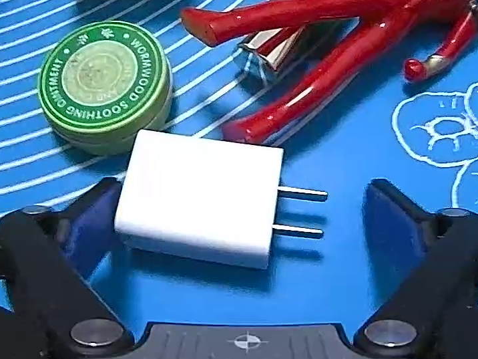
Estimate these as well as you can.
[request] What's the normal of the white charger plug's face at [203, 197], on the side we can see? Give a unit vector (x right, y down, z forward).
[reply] x=-0.02, y=-0.29, z=-0.96
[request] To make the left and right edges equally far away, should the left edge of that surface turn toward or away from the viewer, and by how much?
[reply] Turn it 5 degrees toward the viewer
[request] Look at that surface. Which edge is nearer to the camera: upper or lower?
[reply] Lower
